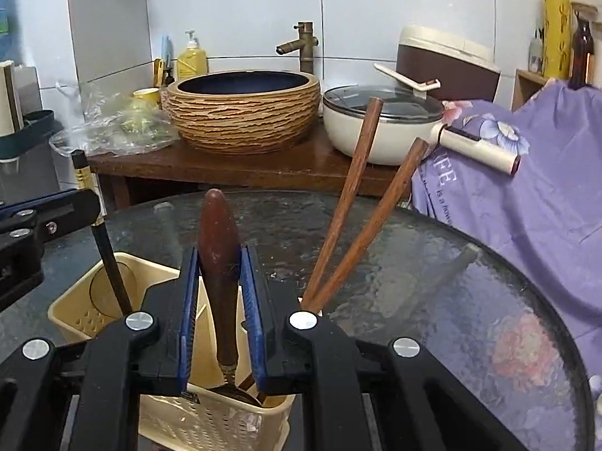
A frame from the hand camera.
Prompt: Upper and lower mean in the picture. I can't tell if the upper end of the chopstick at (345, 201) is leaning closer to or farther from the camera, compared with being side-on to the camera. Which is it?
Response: closer to the camera

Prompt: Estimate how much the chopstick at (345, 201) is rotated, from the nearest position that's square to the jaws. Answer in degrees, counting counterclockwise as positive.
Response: -16

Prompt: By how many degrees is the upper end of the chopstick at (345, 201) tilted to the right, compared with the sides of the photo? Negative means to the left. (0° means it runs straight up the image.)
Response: 19

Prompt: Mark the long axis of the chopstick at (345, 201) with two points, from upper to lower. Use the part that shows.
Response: (377, 97) and (305, 302)

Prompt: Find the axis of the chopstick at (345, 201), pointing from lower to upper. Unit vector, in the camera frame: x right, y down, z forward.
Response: x=0.32, y=-0.91, z=-0.25

